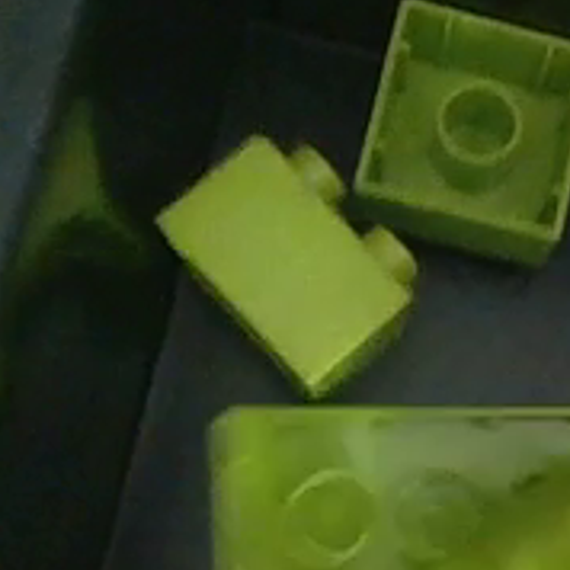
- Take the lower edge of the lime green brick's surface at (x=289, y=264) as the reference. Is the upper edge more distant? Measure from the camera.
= Yep.
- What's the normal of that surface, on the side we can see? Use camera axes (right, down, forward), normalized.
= (-0.06, -0.19, -0.98)
